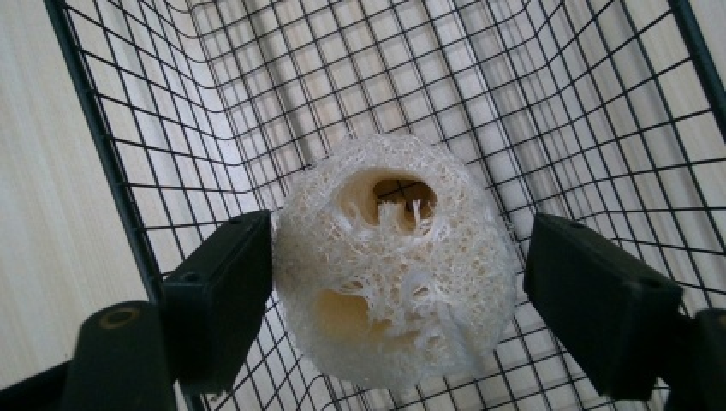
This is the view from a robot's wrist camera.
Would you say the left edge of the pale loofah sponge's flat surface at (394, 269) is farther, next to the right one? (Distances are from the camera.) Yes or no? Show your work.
Normal (right, down, forward): [-0.30, -0.06, -0.95]
Result: yes
